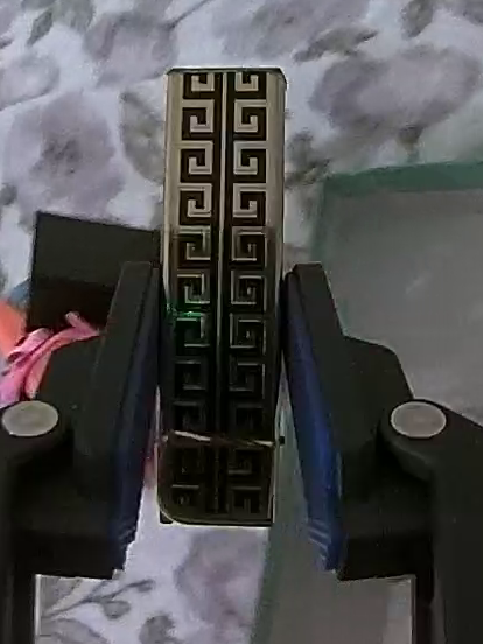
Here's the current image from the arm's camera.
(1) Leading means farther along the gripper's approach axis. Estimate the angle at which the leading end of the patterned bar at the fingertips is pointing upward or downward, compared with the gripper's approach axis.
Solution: Up by 58 degrees.
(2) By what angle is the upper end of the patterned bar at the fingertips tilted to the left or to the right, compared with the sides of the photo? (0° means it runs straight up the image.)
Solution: Right by 1 degree.
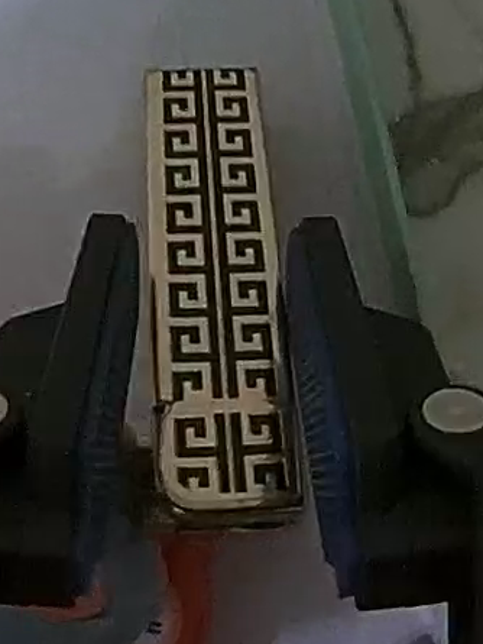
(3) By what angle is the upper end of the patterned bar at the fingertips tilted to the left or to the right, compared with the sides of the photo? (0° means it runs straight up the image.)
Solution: Left by 3 degrees.
